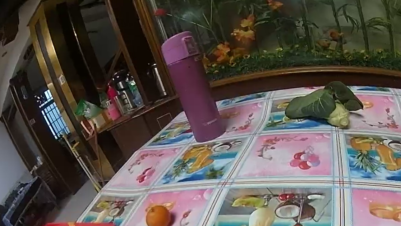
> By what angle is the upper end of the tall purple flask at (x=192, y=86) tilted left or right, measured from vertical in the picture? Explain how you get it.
Ends: upper (x=171, y=36); lower (x=214, y=138)
Result: 23° left
